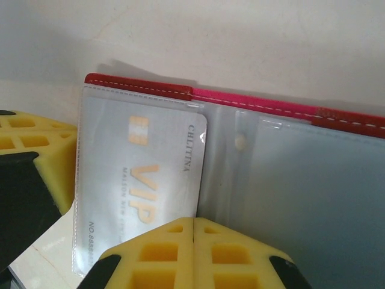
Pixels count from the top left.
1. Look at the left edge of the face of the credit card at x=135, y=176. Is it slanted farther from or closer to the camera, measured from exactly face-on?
Farther from the camera
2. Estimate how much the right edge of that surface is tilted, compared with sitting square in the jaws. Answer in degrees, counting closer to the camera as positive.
16
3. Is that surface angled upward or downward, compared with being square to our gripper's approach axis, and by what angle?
Upward by 18 degrees
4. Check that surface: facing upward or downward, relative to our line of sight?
Downward
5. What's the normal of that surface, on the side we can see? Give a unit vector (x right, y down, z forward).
(-0.28, 0.15, -0.95)
